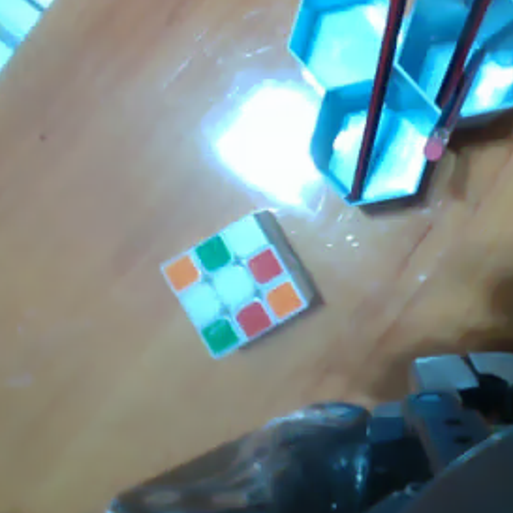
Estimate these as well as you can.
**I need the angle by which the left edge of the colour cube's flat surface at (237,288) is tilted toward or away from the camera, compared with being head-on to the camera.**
away from the camera by 3 degrees

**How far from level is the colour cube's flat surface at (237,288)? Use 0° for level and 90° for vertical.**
3 degrees

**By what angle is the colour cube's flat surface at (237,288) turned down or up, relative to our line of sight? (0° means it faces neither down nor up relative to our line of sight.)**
down by 3 degrees

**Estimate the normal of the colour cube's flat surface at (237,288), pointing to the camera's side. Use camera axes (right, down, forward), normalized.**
[-0.04, 0.02, -1.00]

